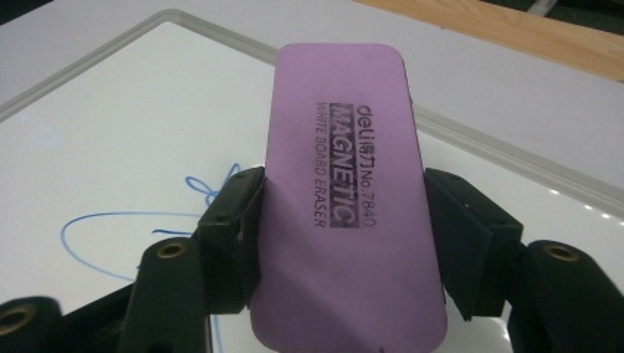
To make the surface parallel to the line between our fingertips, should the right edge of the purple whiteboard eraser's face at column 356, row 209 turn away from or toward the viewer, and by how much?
Turn it away from the viewer by 3°
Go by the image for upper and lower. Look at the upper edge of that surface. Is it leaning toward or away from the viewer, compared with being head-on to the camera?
Away
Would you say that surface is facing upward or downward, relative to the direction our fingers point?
Up
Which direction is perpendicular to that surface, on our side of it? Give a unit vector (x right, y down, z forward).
[-0.04, -0.42, -0.91]
